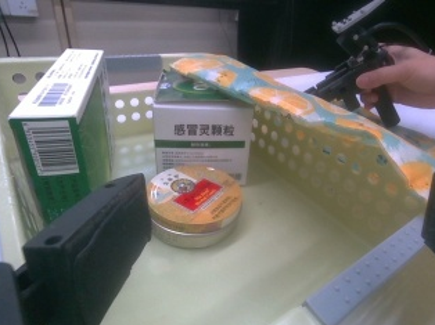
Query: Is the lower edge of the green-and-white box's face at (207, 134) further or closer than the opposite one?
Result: Further
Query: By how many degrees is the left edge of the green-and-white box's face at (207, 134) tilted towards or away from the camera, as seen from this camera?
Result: Towards the camera by 3 deg
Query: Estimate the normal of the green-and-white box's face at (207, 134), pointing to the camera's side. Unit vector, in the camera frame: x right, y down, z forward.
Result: [0.09, 0.52, -0.85]
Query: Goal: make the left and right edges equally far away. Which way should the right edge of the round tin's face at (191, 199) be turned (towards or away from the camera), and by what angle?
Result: Turn it towards the camera by 1 deg
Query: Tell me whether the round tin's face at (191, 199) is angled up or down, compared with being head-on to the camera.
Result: Up
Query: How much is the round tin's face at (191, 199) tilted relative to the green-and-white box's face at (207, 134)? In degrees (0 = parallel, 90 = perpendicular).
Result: 84 deg
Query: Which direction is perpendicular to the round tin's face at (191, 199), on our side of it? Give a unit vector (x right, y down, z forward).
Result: [0.08, -0.80, -0.60]
